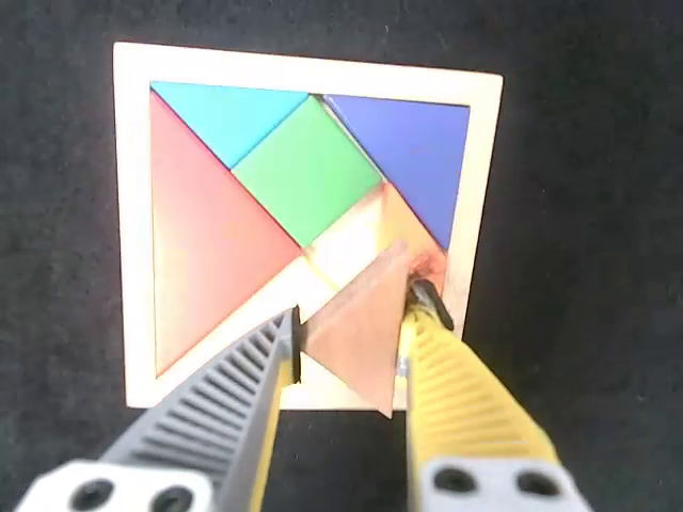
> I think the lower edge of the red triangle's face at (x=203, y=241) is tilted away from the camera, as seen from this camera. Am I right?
yes
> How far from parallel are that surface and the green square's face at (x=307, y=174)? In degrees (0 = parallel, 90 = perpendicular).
2°
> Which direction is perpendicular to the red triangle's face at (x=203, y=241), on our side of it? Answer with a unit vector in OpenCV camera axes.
(0.10, 0.23, -0.97)
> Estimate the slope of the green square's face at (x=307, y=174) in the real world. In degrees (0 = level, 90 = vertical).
1°
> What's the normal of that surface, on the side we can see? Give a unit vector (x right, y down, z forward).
(0.08, 0.26, -0.96)
